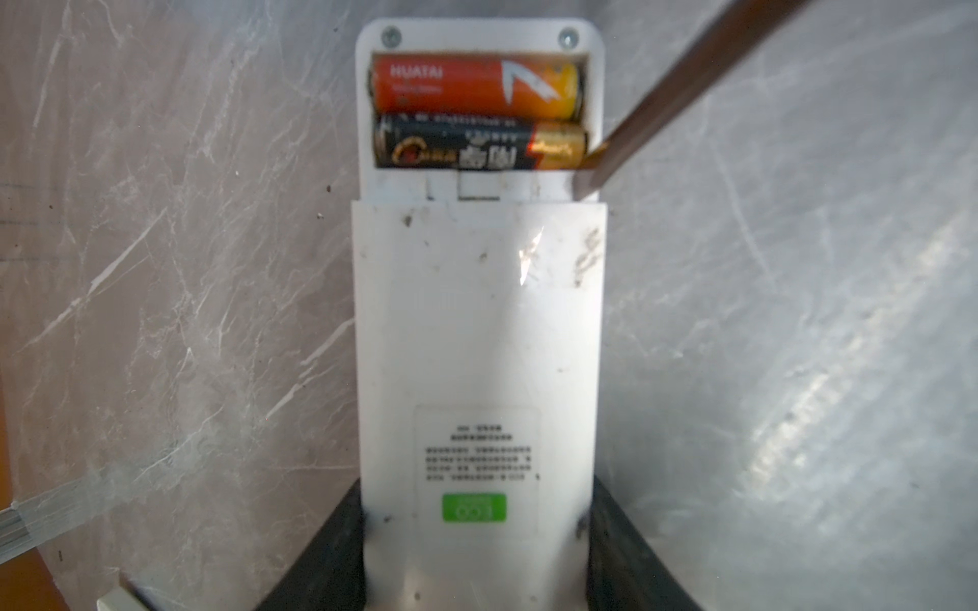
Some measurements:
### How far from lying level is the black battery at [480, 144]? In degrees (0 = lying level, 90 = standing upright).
26°

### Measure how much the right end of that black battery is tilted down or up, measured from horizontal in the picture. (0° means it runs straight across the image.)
Down by 3°

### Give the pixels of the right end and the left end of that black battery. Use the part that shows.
[586, 149] and [374, 139]

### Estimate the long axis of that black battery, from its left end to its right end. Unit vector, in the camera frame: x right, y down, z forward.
x=1.00, y=0.04, z=0.03

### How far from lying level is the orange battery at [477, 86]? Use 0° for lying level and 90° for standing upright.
26°

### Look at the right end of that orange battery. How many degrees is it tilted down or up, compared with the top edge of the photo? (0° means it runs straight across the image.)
Down by 5°

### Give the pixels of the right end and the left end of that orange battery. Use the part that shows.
[582, 95] and [369, 78]

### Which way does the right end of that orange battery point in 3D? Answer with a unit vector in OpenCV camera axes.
x=1.00, y=0.07, z=0.05

